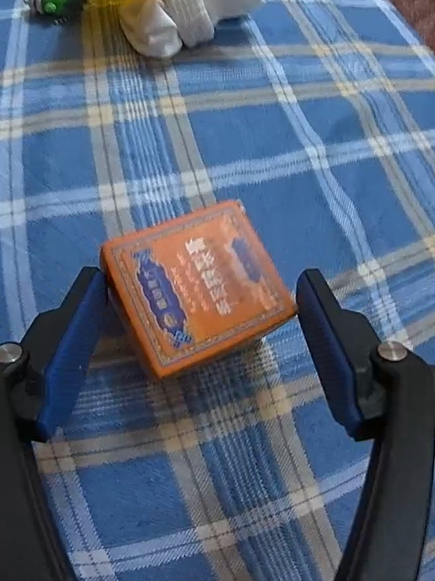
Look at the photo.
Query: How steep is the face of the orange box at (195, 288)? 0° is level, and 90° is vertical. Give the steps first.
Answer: Normal (right, down, forward): x=0.19, y=-0.26, z=-0.95
Up: x=0.19, y=-0.26, z=-0.95
Result: 0°.
